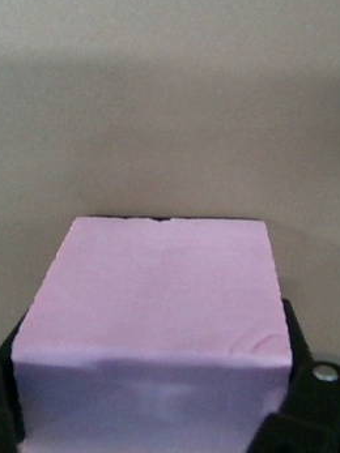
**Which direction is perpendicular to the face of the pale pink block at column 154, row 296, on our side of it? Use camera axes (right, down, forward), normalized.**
(0.00, -0.84, -0.54)

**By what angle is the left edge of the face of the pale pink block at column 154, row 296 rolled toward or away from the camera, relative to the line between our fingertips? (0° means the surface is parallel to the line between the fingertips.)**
toward the camera by 2 deg

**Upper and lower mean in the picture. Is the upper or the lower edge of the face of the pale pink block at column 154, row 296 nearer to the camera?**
the lower edge

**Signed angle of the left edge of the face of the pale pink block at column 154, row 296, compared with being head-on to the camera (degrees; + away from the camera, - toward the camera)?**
2

